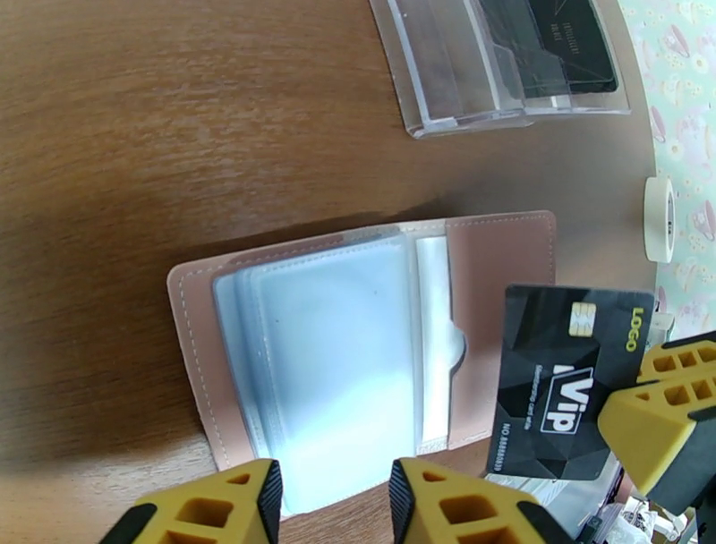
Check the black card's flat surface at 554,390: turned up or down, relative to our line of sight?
down

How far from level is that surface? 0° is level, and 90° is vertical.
61 degrees

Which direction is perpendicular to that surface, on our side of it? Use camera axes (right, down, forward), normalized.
(-0.46, 0.26, -0.85)

